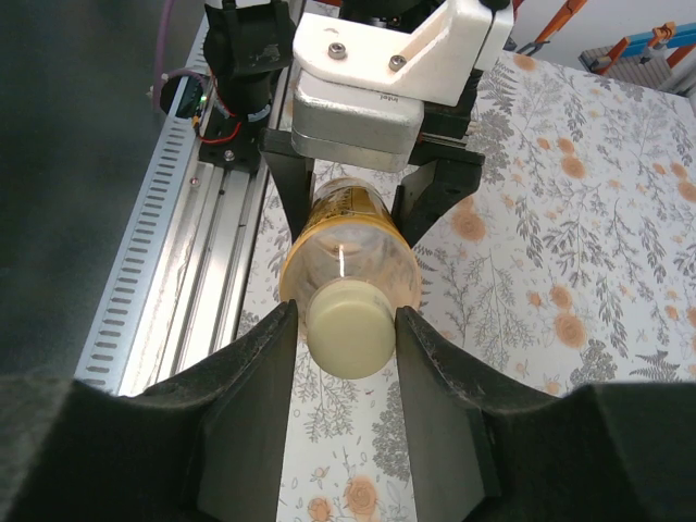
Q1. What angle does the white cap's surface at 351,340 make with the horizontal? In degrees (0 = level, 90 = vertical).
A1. 44 deg

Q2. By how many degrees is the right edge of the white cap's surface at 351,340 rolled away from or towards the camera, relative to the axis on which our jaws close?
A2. 0 deg

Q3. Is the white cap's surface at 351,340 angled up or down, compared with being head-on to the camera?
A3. down

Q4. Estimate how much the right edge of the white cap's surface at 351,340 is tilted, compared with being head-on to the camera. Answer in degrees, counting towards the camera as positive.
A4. 0

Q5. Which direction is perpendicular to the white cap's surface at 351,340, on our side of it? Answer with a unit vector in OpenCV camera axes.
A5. x=-0.01, y=0.28, z=-0.96

